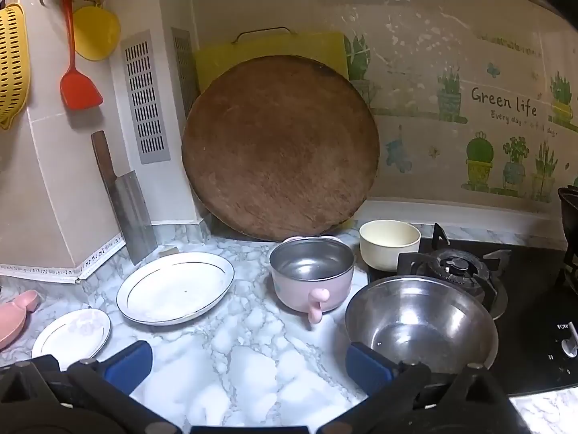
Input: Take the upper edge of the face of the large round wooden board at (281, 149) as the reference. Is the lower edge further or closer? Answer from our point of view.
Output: further
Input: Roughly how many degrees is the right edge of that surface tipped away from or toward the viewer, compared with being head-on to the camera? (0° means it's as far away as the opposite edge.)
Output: 4° toward the viewer
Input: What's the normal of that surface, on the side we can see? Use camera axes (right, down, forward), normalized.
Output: x=-0.05, y=0.42, z=-0.90
